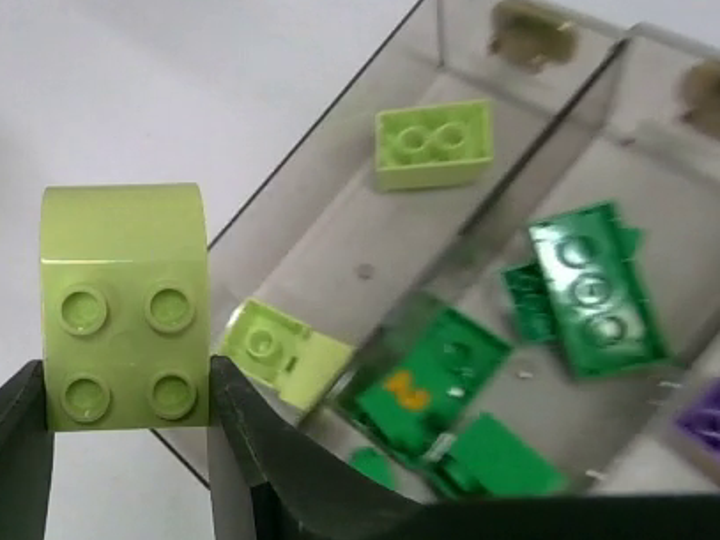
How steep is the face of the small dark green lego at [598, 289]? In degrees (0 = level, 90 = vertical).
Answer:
17 degrees.
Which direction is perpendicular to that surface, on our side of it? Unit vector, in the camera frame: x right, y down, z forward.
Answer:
[-0.03, -0.11, -0.99]
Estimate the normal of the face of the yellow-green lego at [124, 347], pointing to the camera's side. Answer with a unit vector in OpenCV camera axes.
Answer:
[0.32, 0.08, -0.94]
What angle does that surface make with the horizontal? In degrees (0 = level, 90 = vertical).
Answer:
37 degrees.
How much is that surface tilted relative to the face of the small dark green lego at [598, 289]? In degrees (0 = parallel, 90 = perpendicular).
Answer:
23 degrees.
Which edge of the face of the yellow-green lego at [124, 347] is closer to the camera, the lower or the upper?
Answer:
The upper edge.
